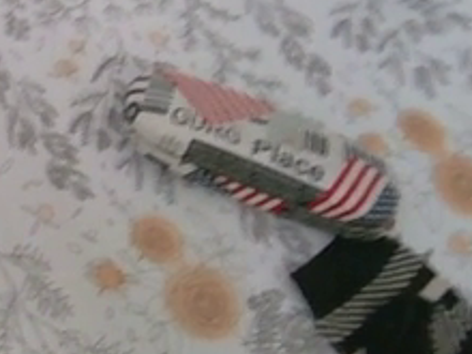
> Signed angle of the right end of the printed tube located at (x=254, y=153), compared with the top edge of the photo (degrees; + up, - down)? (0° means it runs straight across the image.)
-25
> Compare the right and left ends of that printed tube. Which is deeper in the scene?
The right end
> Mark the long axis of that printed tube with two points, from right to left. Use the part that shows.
(x=400, y=220) and (x=123, y=92)
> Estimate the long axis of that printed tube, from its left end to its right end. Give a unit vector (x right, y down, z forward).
x=0.88, y=0.44, z=0.19
